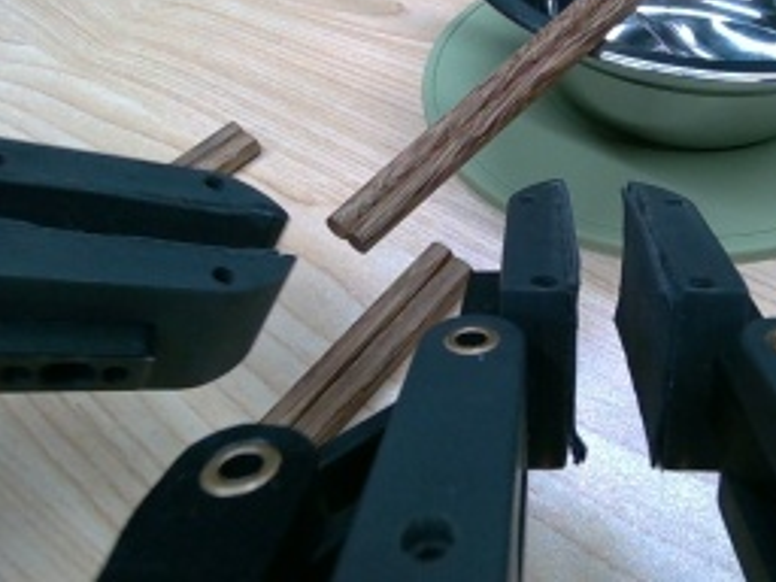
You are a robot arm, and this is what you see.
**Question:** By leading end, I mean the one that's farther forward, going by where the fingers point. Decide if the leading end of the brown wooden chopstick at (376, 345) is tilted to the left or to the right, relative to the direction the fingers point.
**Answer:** to the right

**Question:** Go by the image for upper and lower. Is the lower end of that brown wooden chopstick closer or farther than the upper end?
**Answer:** closer

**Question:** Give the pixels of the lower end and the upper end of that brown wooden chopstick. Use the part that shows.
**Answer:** (286, 442) and (458, 258)

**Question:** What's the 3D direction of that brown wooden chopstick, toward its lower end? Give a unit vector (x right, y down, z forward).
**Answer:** (-0.65, 0.68, -0.34)

